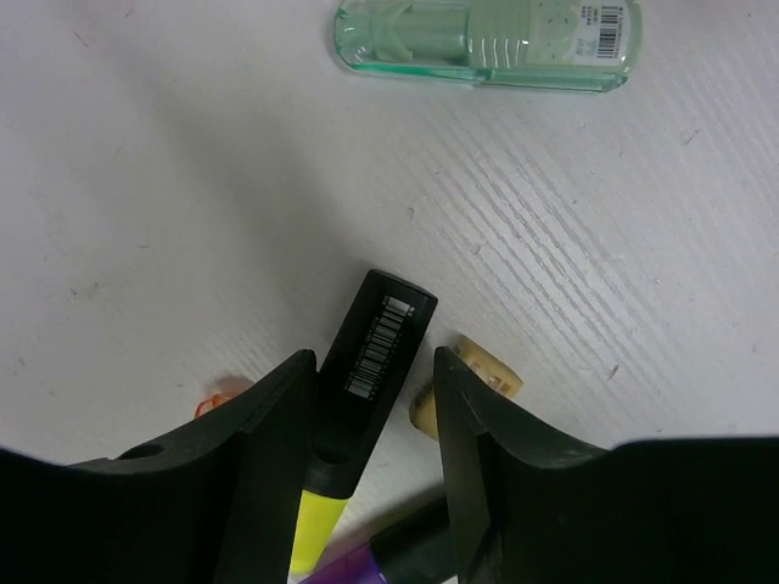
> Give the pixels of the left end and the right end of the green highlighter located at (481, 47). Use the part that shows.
(335, 40) and (637, 56)
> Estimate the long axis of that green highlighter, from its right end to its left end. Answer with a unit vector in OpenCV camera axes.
(-1.00, -0.05, 0.01)
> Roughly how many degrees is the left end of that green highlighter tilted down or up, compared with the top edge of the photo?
Up by 3 degrees.
